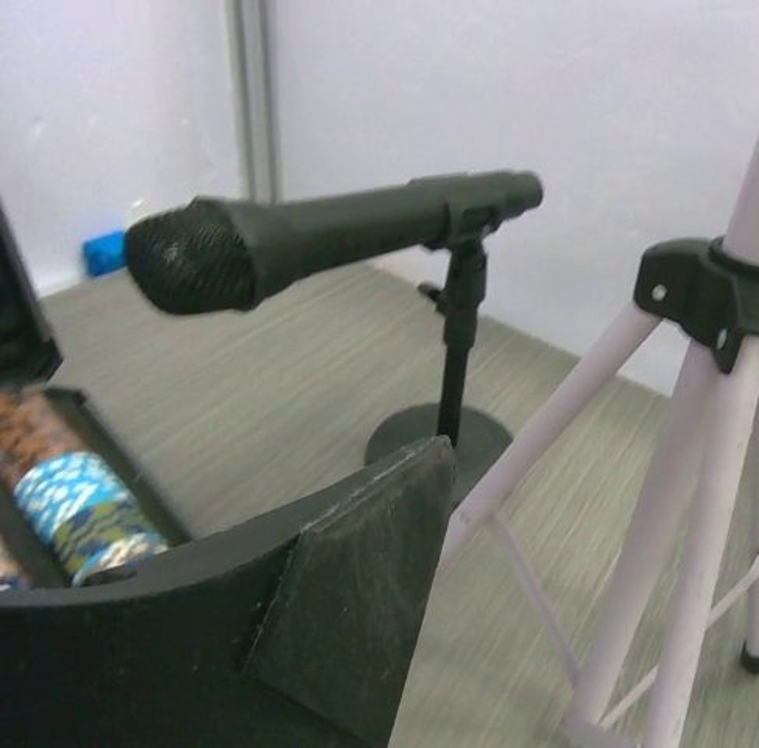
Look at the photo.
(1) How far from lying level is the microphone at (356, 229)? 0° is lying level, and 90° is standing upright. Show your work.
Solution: Ends: right (542, 189); left (131, 278)
Axis, left to right (right, down, forward): x=0.74, y=-0.35, z=0.57
Up: x=0.03, y=-0.78, z=-0.62
Result: 4 degrees
